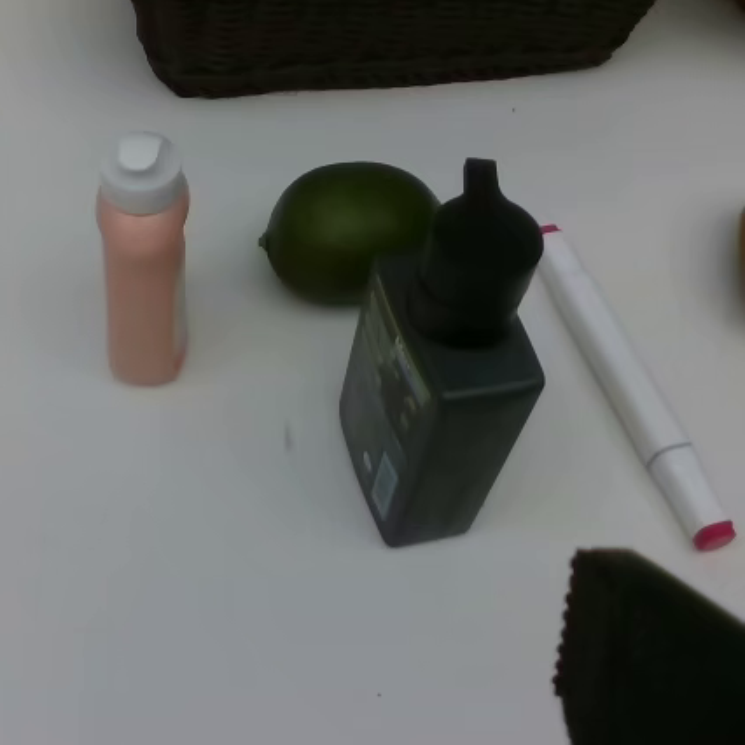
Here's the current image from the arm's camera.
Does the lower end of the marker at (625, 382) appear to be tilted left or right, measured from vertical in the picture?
right
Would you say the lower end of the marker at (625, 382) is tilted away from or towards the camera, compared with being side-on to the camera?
towards
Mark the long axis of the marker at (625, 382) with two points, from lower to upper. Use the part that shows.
(719, 546) and (538, 229)
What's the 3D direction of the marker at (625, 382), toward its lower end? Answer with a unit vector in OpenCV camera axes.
x=0.32, y=0.81, z=-0.50
